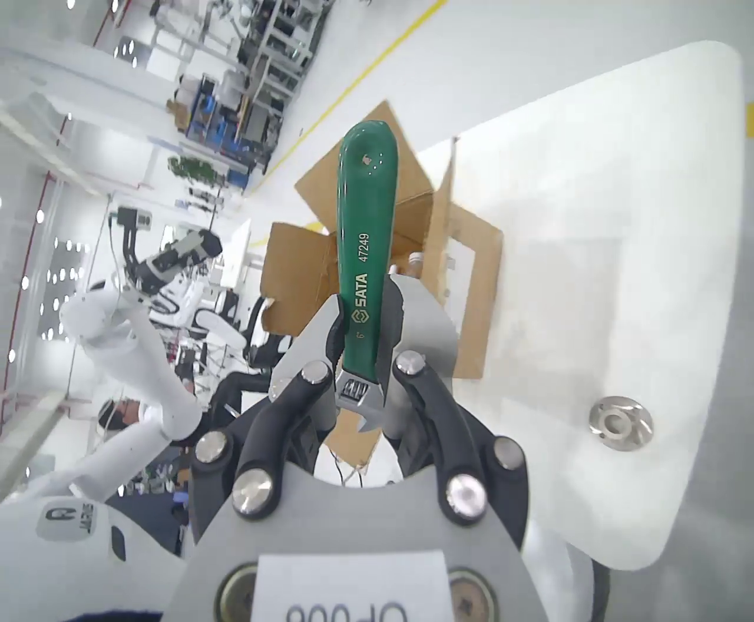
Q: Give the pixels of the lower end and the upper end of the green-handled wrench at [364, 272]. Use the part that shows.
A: [355, 414] and [373, 120]
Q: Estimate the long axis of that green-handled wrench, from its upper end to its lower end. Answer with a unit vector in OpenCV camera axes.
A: (-0.08, 0.86, 0.50)
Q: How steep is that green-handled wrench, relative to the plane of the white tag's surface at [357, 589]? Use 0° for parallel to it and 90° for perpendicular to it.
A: 86 degrees
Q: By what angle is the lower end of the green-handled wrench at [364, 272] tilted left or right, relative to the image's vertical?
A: 4 degrees left
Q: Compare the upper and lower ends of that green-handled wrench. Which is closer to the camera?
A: The upper end
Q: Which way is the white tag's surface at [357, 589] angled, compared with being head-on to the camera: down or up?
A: Up
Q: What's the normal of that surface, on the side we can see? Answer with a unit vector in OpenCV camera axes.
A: (0.03, -0.83, -0.55)
